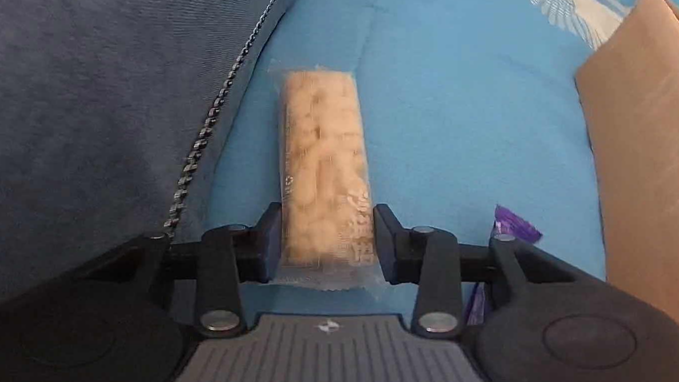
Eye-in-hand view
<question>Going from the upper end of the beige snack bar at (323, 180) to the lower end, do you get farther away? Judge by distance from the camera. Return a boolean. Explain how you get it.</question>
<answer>Ends: lower (322, 290); upper (325, 69)
Axis, upper to lower (right, down, forward): (0.01, 0.95, -0.32)
Result: False</answer>
